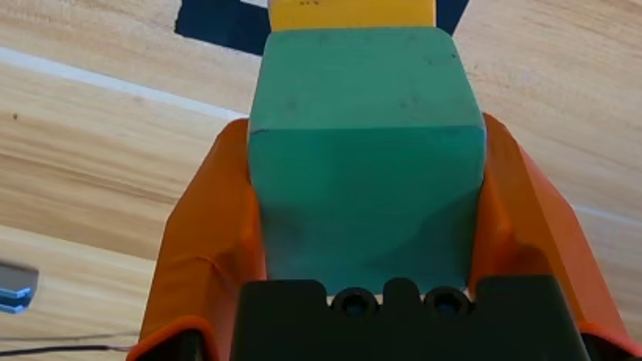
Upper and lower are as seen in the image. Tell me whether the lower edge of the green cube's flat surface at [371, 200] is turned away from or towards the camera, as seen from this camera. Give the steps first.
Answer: Normal (right, down, forward): [-0.02, 0.57, -0.82]
Result: Away.
